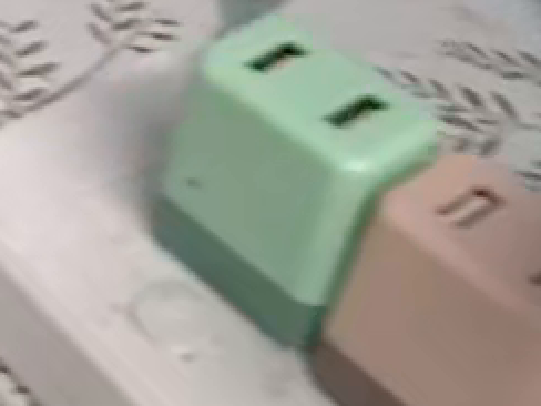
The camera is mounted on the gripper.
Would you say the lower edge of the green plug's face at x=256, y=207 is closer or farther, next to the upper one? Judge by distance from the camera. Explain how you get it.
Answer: Normal (right, down, forward): x=-0.64, y=0.39, z=-0.66
Result: Farther.
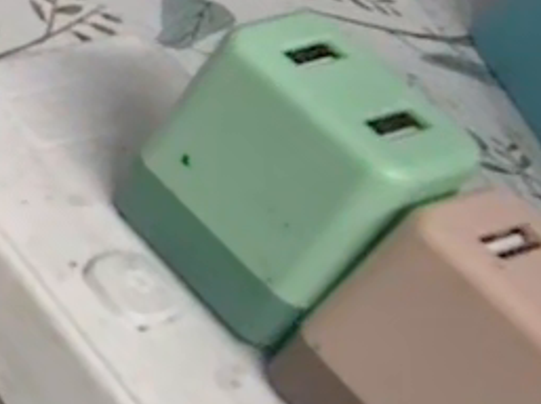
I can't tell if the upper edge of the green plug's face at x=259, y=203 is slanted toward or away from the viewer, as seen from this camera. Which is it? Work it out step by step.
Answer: Normal (right, down, forward): x=-0.57, y=0.24, z=-0.79
Result: Toward.
